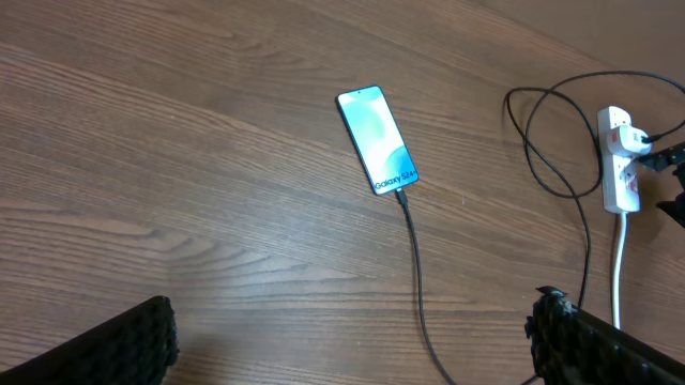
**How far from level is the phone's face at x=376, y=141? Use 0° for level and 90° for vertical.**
1 deg.

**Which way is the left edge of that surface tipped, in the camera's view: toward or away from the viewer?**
Toward.

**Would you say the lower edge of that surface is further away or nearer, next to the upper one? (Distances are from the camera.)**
Nearer.

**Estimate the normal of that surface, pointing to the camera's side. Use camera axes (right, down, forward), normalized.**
x=0.29, y=-0.20, z=-0.94

